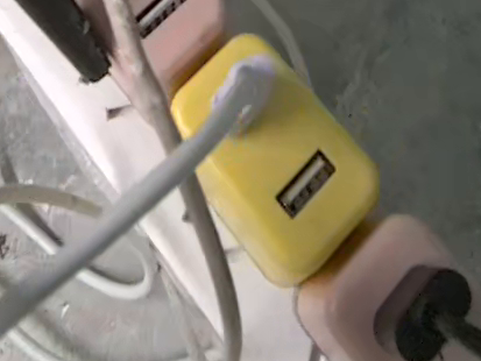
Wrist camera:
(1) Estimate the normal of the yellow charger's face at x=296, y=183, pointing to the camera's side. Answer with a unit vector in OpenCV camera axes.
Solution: x=0.07, y=-0.15, z=-0.99
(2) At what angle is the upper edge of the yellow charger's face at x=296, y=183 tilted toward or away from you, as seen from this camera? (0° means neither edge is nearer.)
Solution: Away by 9°.
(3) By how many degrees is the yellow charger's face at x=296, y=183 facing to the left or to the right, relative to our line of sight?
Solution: Right by 8°.
